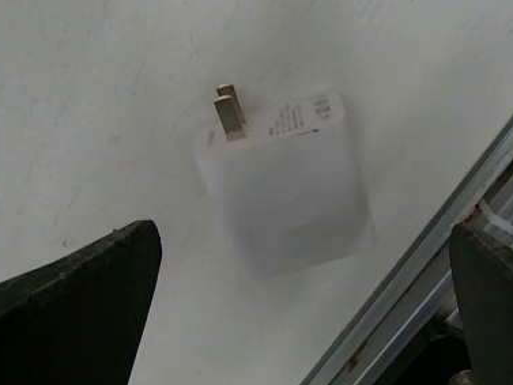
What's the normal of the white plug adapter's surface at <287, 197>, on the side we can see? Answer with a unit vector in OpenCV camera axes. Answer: x=0.00, y=0.50, z=-0.87
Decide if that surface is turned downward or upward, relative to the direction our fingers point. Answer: up
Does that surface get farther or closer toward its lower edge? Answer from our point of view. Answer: farther
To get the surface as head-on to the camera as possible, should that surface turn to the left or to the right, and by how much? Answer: turn it 4° left
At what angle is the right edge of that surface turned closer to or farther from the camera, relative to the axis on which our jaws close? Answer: 7° farther
